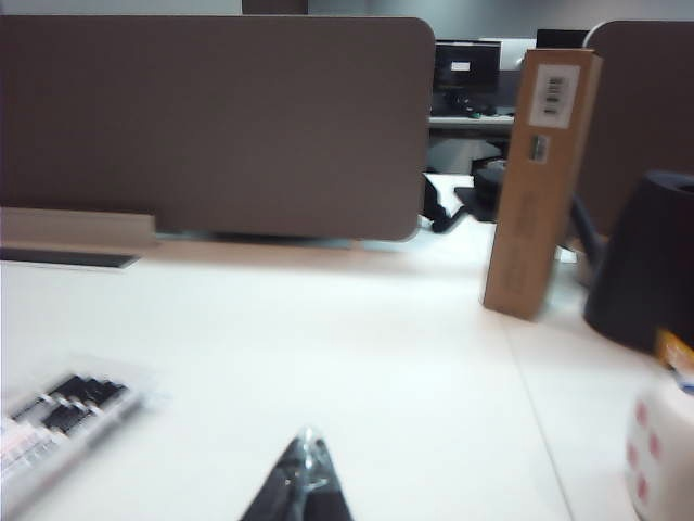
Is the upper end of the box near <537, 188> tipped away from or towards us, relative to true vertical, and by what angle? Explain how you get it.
Ends: upper <569, 48>; lower <509, 314>
Axis, lower to upper (right, down, forward): [0.04, -0.89, -0.46]
Up: [0.02, -0.94, -0.33]
Result: towards us by 7°
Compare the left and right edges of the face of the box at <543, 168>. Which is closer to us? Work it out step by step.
Normal (right, down, forward): [-0.56, 0.36, -0.74]
Result: the right edge
